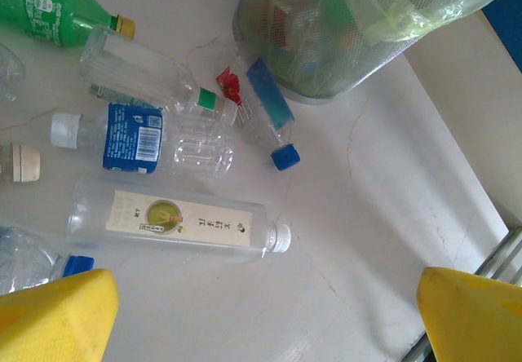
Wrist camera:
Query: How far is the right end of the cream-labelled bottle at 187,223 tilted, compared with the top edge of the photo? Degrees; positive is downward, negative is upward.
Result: 7
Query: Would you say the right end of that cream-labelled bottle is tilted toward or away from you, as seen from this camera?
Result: Away.
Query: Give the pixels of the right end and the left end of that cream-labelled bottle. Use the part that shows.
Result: 291,237 and 71,208
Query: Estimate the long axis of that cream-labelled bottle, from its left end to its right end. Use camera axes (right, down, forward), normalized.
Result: [0.89, 0.18, 0.42]
